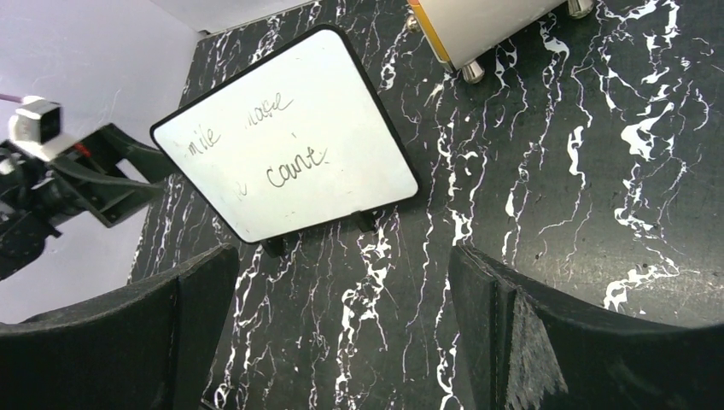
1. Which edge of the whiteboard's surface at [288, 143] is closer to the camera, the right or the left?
The right edge.
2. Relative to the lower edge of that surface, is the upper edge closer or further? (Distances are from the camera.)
Closer.
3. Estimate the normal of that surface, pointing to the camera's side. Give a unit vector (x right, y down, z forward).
[-0.23, 0.61, -0.76]
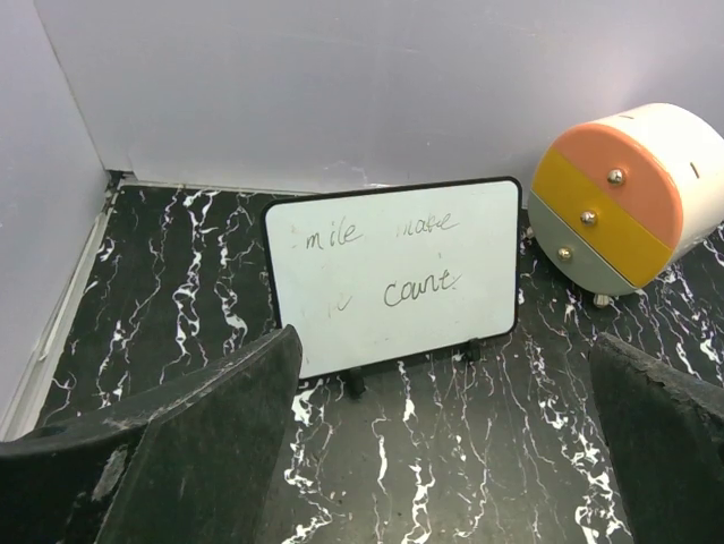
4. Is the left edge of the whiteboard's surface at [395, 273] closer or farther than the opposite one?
Closer.
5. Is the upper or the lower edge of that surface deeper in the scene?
The lower edge.
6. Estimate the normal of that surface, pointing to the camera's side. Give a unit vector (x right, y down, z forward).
[0.24, 0.32, -0.92]
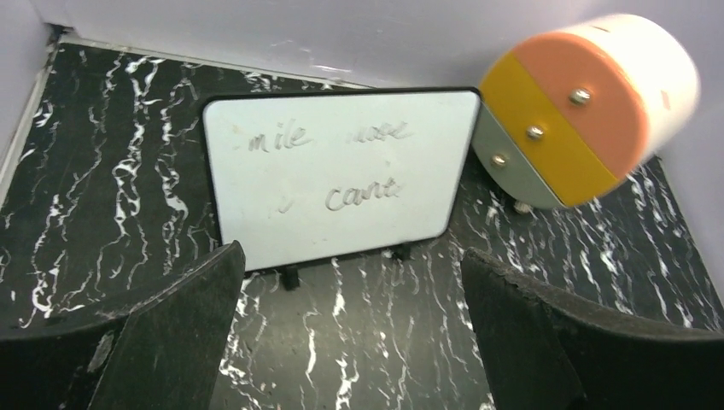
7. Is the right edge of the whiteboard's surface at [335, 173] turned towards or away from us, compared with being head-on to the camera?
Away from us.
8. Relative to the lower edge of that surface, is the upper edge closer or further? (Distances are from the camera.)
Closer.
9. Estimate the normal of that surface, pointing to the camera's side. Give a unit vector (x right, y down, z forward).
[0.36, 0.54, -0.76]
